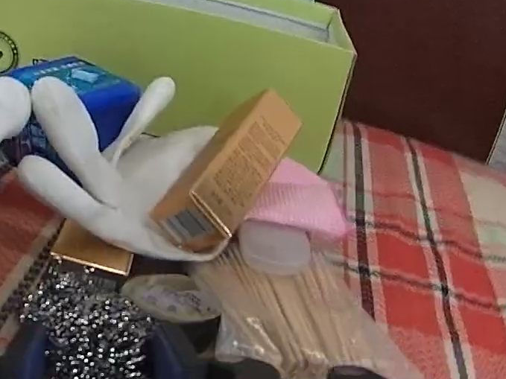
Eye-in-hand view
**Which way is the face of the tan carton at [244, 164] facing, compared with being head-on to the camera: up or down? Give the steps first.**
Normal (right, down, forward): (0.62, -0.31, -0.72)
Result: Up.

